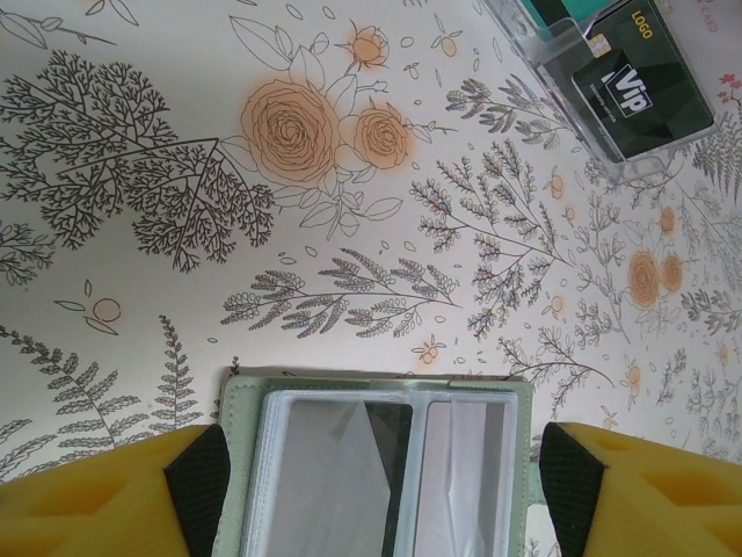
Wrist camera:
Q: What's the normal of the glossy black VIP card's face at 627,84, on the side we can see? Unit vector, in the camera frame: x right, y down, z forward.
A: [-0.35, 0.75, -0.56]
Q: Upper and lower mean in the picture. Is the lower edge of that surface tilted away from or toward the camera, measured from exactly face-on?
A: Away from the camera
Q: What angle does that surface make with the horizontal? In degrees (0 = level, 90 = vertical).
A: 74 degrees
